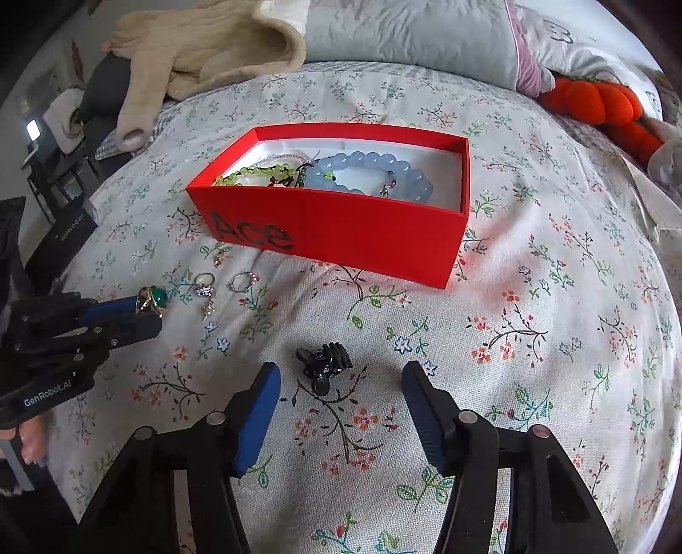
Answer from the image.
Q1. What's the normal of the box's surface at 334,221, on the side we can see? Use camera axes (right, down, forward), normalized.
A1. [-0.35, 0.78, -0.51]

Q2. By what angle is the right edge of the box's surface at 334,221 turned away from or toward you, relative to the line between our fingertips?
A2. Toward by 20°

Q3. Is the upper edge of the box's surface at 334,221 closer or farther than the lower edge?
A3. Closer

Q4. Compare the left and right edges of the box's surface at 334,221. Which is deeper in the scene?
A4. Left

